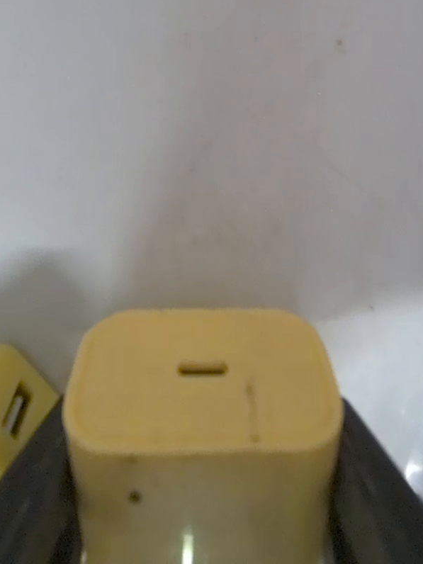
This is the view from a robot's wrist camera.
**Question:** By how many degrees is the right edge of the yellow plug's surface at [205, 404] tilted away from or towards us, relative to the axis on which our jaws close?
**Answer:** 1° away from us

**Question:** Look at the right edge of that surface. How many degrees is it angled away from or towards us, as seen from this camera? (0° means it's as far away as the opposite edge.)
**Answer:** 2° away from us

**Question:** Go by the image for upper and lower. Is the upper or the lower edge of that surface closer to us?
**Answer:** the lower edge

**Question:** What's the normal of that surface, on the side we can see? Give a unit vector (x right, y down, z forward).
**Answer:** x=0.03, y=-0.75, z=-0.66

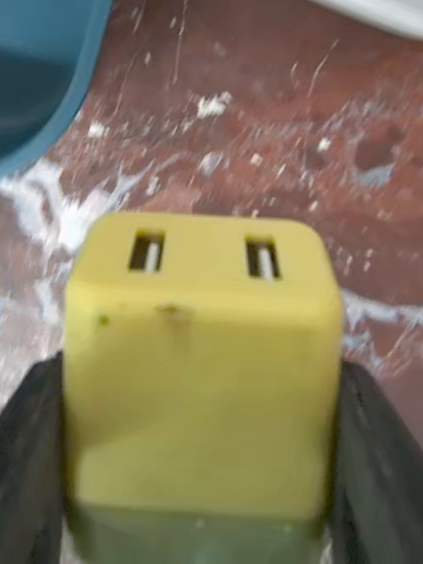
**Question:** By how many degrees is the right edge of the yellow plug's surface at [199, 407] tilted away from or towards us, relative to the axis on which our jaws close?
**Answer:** 0°

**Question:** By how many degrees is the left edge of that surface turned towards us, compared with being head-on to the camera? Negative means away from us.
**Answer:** 0

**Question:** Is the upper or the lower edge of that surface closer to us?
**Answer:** the upper edge

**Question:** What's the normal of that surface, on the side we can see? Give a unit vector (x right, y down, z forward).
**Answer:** x=0.02, y=0.44, z=-0.90

